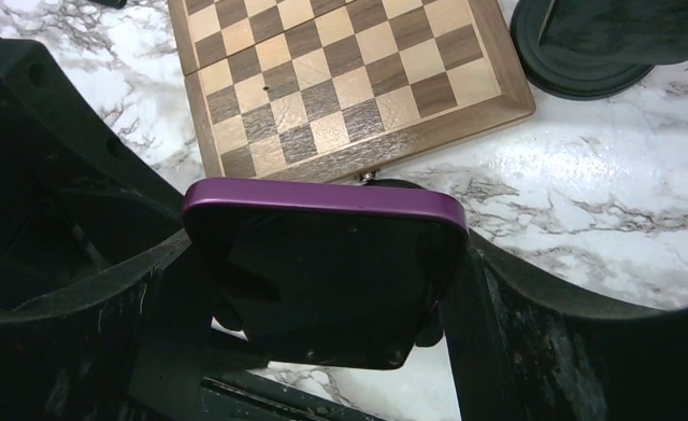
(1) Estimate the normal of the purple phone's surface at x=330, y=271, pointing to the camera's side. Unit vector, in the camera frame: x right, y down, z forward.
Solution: [-0.07, 0.81, -0.58]
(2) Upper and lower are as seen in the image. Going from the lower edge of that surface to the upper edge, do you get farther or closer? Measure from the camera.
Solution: closer
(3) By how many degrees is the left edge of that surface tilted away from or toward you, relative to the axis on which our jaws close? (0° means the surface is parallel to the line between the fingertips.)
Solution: away from me by 4 degrees
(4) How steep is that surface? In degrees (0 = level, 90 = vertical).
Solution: 54 degrees
